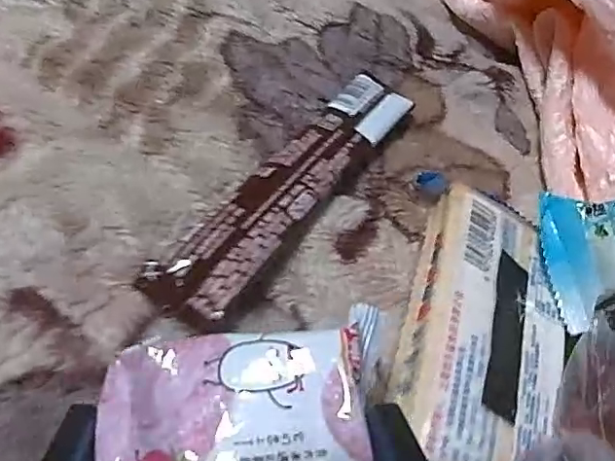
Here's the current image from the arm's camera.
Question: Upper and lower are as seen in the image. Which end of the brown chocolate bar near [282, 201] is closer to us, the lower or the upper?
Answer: The lower end.

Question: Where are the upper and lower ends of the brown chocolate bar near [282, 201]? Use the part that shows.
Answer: [394, 83] and [170, 320]

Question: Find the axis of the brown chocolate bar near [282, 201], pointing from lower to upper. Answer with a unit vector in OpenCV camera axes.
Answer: (0.50, -0.58, 0.64)

